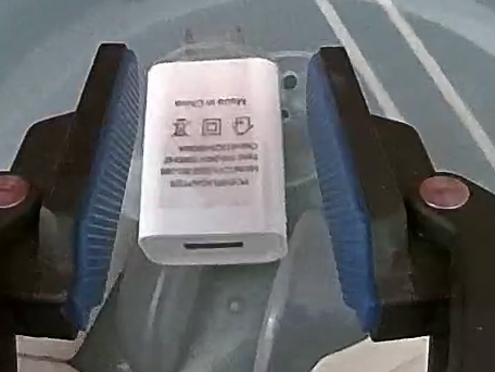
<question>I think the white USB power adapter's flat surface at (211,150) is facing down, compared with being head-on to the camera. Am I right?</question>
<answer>nope</answer>
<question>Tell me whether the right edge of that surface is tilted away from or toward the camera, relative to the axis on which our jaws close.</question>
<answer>toward</answer>
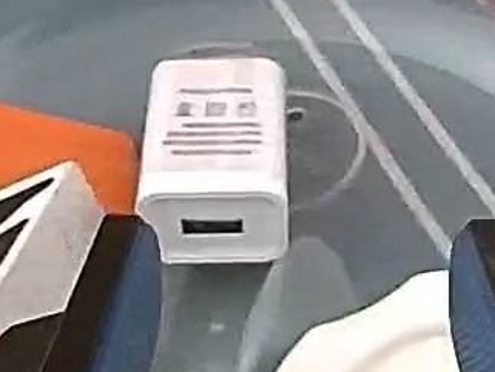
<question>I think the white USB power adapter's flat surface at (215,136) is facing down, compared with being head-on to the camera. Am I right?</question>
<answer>nope</answer>
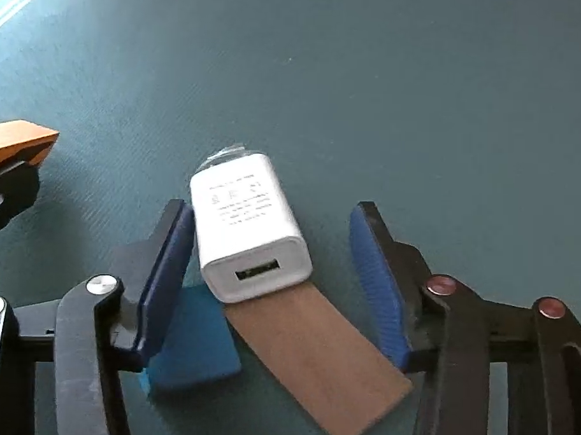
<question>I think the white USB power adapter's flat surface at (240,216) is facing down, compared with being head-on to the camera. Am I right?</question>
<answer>nope</answer>
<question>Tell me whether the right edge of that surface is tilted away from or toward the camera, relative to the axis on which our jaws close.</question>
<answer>toward</answer>
